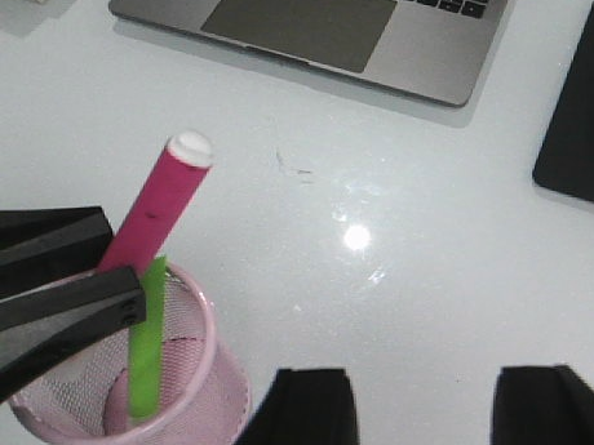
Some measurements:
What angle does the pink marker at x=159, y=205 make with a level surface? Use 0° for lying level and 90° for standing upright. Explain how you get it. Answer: Ends: lower x=115, y=278; upper x=201, y=135
Axis, upper to lower (right, down, forward): (-0.50, 0.67, 0.55)
Up: (-0.14, -0.52, -0.84)
Result: 48°.
